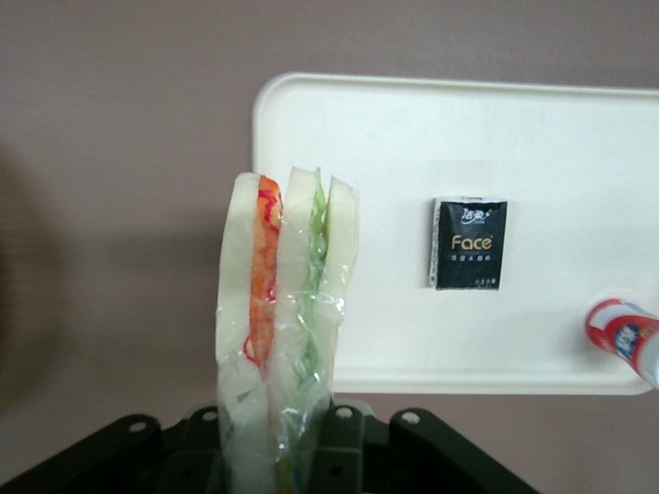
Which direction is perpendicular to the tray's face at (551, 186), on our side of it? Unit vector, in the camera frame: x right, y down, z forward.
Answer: x=0.02, y=0.20, z=-0.98
